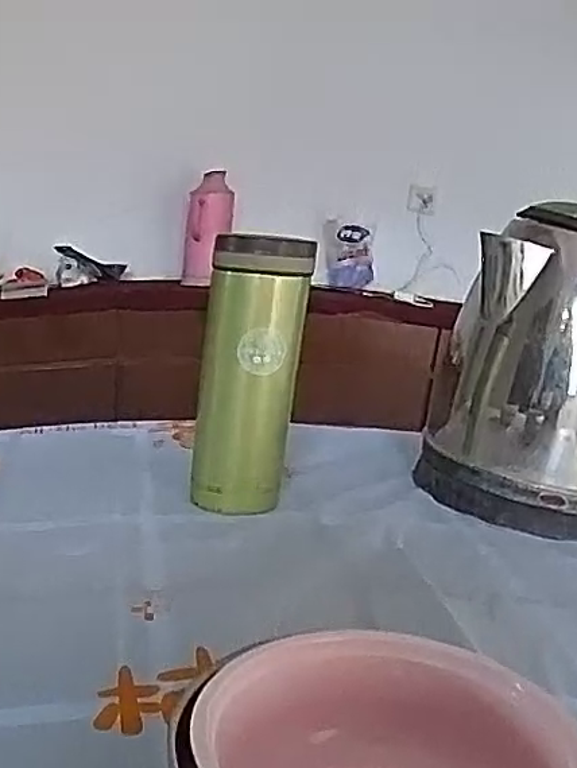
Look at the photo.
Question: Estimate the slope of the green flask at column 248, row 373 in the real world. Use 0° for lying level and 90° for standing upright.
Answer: 89 degrees.

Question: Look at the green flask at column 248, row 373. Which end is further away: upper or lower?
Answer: The lower end.

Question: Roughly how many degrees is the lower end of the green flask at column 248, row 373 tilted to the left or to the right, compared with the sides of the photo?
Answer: 6 degrees to the left.

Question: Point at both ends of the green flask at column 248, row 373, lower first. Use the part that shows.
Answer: column 235, row 513 and column 265, row 235

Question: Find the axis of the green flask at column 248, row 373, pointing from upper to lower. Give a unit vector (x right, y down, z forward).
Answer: (-0.11, 0.98, 0.19)

